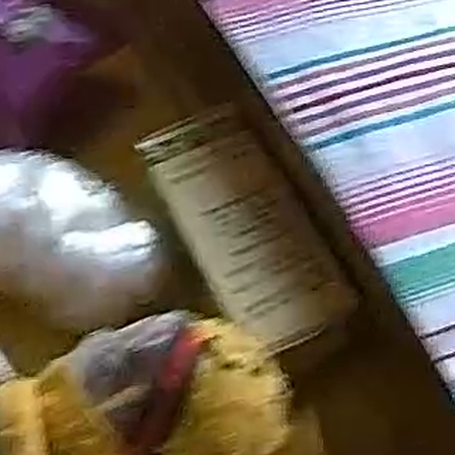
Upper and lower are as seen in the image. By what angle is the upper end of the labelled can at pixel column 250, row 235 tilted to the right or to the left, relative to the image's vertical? left by 32°
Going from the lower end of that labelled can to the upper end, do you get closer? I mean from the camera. no
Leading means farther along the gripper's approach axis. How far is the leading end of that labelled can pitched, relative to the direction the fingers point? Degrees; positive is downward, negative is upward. -24
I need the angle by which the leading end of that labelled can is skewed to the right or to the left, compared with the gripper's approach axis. left by 28°
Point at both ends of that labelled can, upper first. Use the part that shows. column 178, row 116 and column 324, row 351
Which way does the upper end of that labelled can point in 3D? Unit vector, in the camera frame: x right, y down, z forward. x=-0.46, y=-0.78, z=0.42
